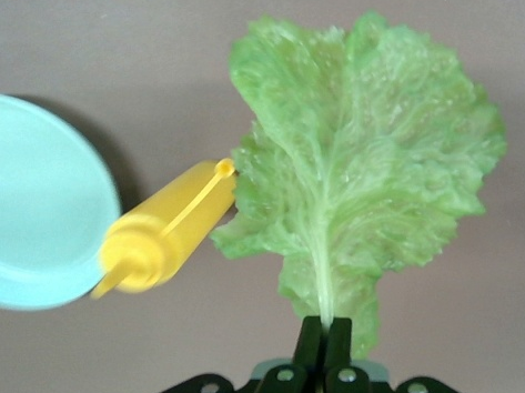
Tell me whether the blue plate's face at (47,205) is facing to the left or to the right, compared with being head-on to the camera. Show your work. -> Normal (right, down, forward): (-0.22, 0.34, -0.92)
Result: Left
